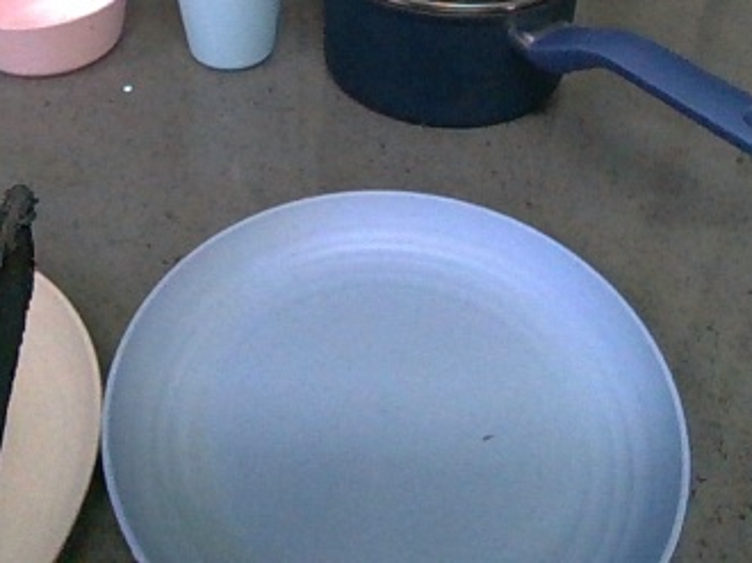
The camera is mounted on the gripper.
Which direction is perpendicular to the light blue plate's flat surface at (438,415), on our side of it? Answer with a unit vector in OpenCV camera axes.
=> (0.04, -0.69, -0.72)
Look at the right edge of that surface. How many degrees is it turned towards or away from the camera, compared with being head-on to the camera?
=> Away by 6 degrees
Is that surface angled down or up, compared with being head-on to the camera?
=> Up
